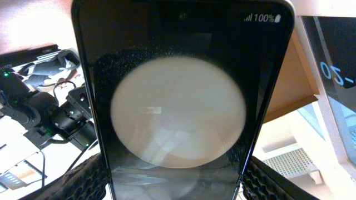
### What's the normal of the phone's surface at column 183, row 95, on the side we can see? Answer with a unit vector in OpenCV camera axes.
(-0.01, 0.43, -0.90)

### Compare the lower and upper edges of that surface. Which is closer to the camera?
The upper edge.

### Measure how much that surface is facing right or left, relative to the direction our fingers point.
0°.

